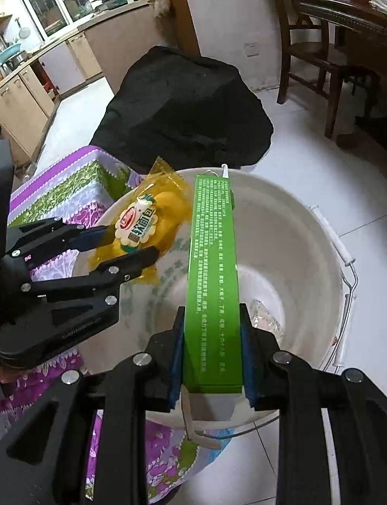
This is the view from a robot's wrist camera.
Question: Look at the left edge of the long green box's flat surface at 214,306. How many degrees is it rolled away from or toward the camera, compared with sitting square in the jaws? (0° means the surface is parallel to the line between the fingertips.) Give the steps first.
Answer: Normal (right, down, forward): x=-0.04, y=-0.61, z=-0.79
Line between the fingertips: x=1.00, y=0.00, z=-0.08
Result: 1° toward.

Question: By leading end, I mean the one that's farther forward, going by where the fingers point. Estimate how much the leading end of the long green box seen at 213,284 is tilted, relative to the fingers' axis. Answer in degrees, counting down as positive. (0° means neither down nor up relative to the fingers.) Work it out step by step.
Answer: Ends: upper 214,174; lower 212,394
Axis, lower to upper (right, down, forward): x=0.06, y=-0.79, z=0.61
Fingers: x=0.08, y=-0.24, z=0.97
Result: -38

